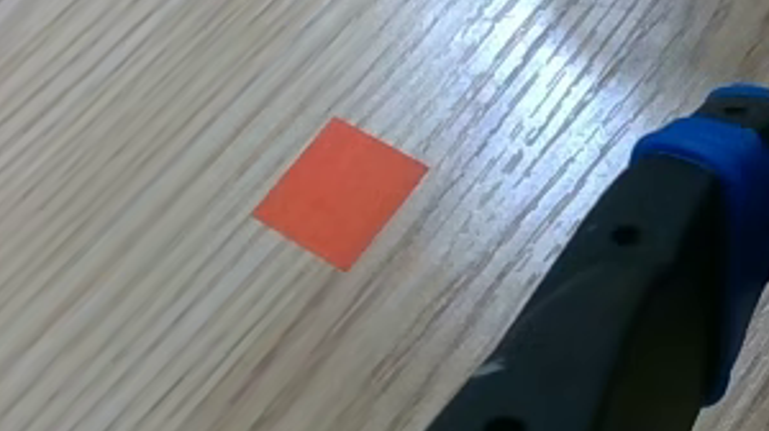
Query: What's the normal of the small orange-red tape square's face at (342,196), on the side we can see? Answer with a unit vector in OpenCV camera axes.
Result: [-0.35, -0.36, -0.86]
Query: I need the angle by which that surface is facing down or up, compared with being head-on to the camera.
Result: Up by 24 degrees.
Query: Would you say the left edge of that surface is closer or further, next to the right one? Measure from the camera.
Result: Further.
